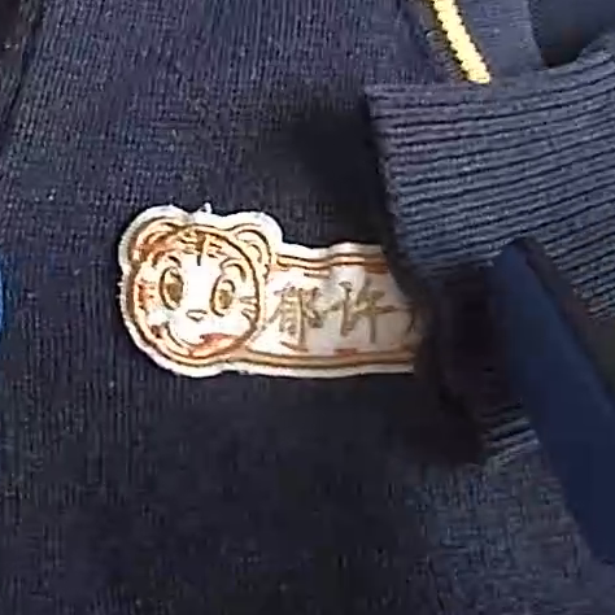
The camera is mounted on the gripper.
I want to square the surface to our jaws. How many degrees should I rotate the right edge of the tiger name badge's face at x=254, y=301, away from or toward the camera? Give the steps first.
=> Normal (right, down, forward): [0.15, -0.28, -0.95]
Line between the fingertips: [1.00, -0.01, 0.09]
Result: turn it toward the camera by 3 degrees
